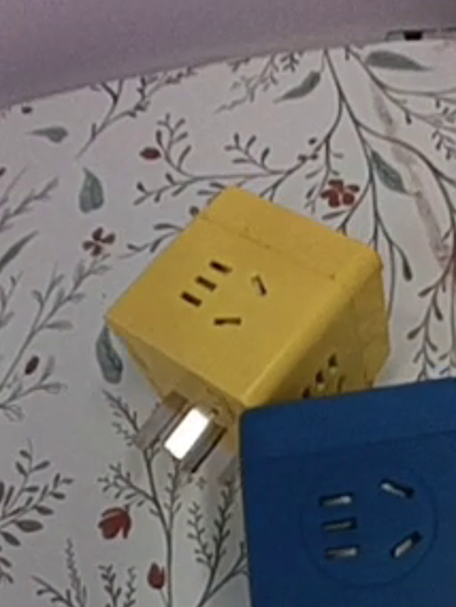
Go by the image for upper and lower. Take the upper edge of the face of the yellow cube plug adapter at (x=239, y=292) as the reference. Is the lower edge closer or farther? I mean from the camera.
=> closer
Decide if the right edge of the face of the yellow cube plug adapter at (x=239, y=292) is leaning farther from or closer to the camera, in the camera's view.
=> closer to the camera
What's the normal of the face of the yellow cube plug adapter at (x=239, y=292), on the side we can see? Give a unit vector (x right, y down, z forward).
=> [-0.25, -0.57, -0.78]
